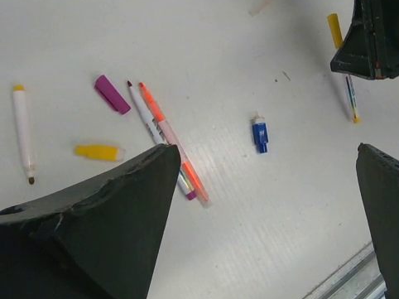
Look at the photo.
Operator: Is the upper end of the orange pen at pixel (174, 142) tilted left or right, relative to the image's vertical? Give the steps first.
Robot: Ends: upper (140, 82); lower (207, 201)
Result: Left
